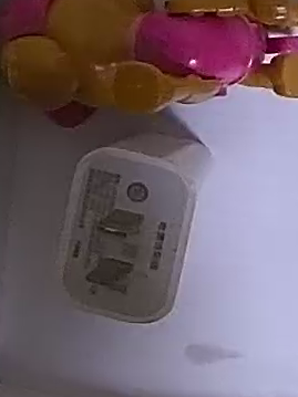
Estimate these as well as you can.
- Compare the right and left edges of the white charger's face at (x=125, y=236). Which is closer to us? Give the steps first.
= Normal (right, down, forward): [-0.19, 0.20, -0.96]
Result: Right
